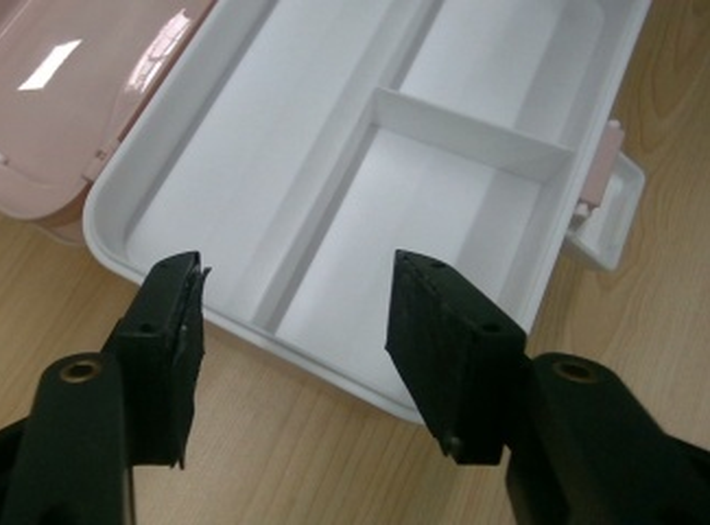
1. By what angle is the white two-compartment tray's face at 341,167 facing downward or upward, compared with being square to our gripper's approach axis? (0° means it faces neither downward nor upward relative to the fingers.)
upward by 35 deg
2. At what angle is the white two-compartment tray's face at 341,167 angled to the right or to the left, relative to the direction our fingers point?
to the left by 6 deg
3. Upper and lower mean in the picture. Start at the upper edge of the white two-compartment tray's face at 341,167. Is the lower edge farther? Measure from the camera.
no
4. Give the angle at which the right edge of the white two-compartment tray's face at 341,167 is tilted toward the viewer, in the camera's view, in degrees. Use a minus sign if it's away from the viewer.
-6
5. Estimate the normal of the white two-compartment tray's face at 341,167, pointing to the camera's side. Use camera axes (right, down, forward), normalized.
(0.13, -0.31, -0.94)
